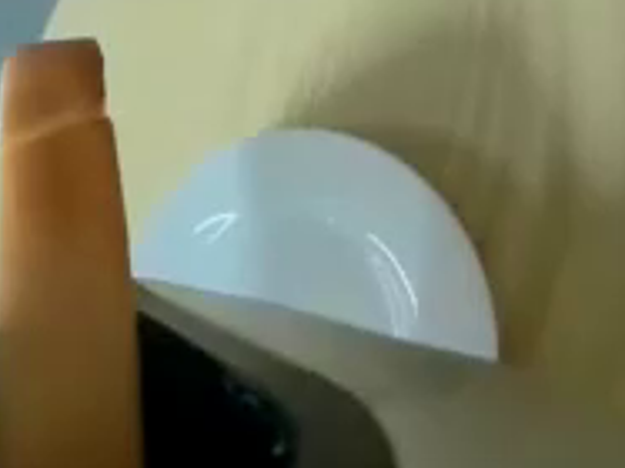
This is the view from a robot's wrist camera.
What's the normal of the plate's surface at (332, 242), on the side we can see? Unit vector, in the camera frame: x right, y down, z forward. [-0.55, -0.17, -0.81]
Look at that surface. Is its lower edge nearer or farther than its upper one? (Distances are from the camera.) Nearer.
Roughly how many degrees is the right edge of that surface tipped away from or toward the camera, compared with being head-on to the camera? Toward by 32°.
